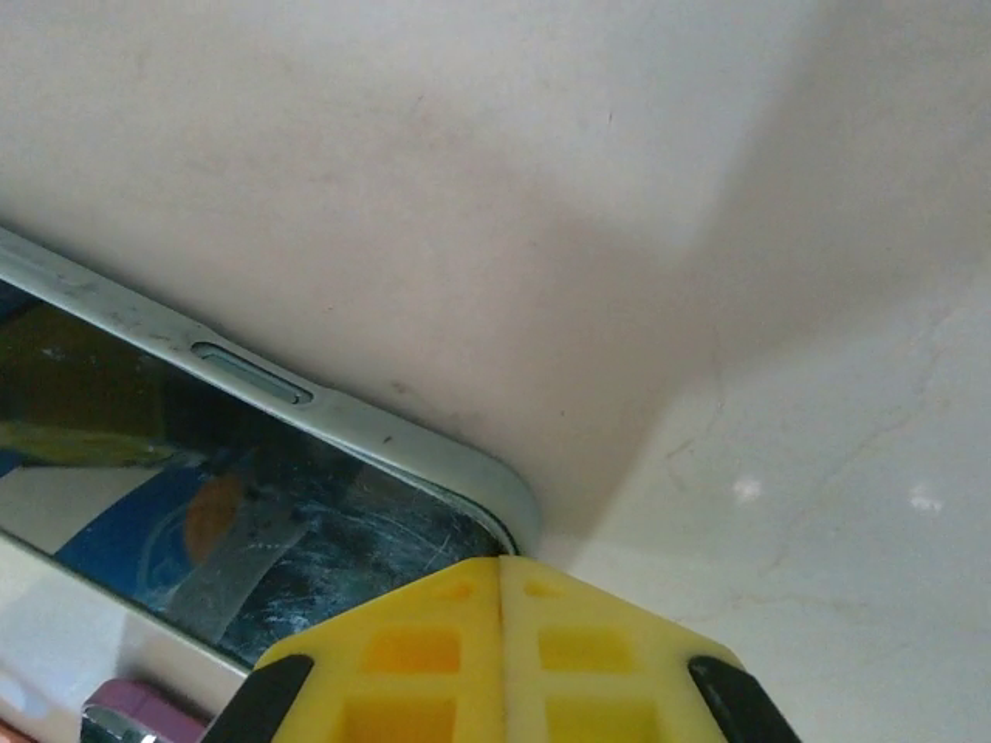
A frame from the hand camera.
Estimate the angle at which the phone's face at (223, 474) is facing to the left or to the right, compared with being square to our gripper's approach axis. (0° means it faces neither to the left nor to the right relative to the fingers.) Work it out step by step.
Normal (right, down, forward): (-0.27, 0.37, -0.89)
Fingers: (0.01, -0.45, 0.89)
Result: left by 15 degrees
